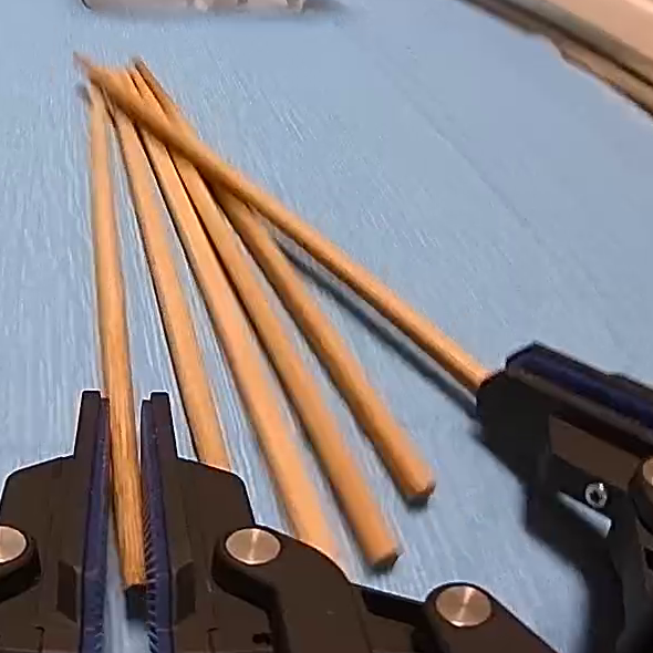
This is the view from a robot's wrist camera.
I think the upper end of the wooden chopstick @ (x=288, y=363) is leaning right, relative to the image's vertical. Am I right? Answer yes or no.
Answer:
no
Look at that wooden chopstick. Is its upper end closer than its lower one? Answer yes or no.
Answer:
no
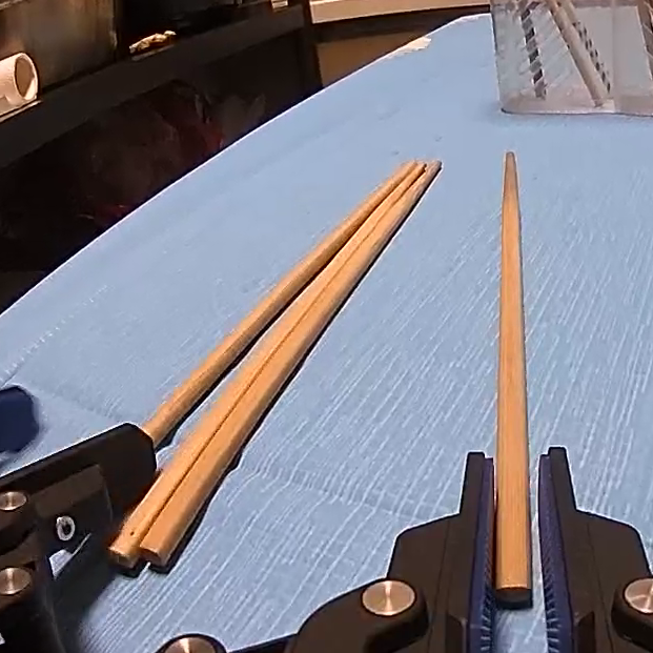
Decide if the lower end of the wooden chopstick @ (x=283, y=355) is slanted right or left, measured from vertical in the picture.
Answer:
left
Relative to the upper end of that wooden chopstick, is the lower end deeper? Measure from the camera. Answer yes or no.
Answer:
no
